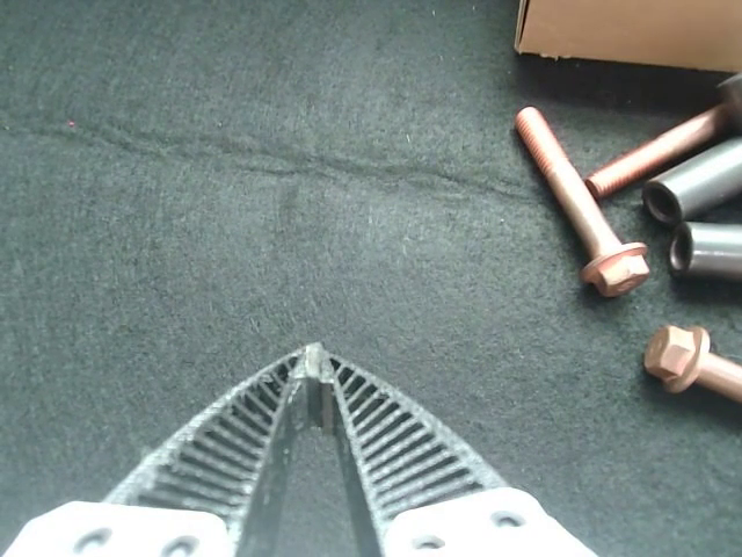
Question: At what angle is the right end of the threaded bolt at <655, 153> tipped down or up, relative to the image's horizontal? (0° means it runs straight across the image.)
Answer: up by 29°

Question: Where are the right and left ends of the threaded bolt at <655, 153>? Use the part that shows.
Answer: <728, 112> and <589, 190>

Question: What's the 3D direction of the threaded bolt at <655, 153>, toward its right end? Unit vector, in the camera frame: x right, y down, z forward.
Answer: (0.87, -0.48, 0.03)

